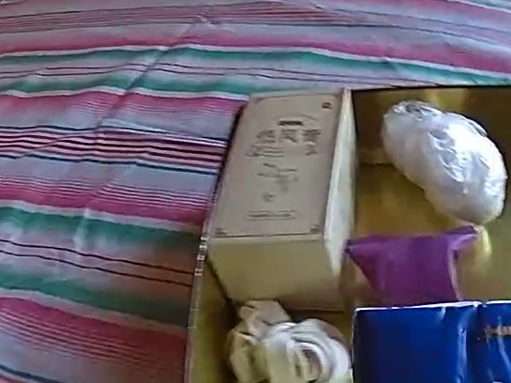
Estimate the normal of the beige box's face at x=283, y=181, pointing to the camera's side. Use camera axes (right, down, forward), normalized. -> (-0.24, -0.67, -0.70)
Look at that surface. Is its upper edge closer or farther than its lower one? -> Farther.
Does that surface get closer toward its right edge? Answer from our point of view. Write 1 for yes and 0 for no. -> 1
